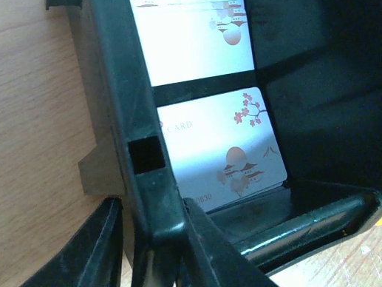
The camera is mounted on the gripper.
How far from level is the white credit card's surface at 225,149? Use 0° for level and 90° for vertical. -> 2°
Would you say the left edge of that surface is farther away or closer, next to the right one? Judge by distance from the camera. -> Closer
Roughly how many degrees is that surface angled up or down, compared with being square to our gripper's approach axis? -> Up by 39°
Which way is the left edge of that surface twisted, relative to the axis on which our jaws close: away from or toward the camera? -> Toward the camera
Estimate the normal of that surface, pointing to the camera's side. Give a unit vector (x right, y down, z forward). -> (0.44, -0.13, -0.89)
